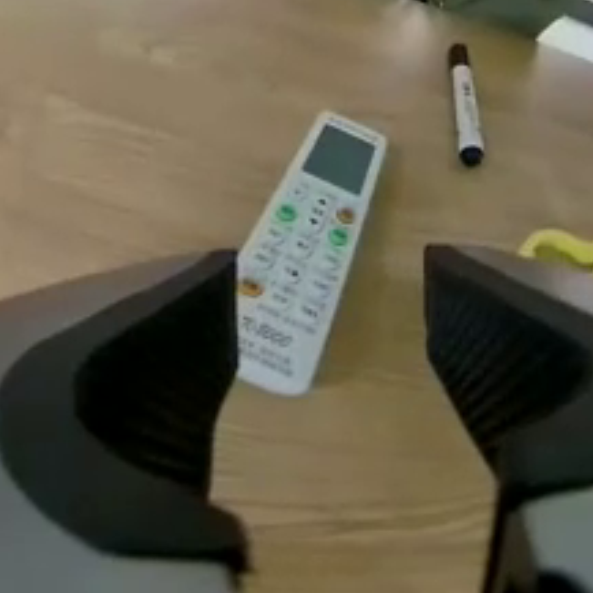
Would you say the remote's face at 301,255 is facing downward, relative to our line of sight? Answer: no
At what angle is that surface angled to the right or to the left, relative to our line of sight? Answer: 18° right
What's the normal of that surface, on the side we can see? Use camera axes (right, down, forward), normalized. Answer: (0.27, -0.36, -0.89)
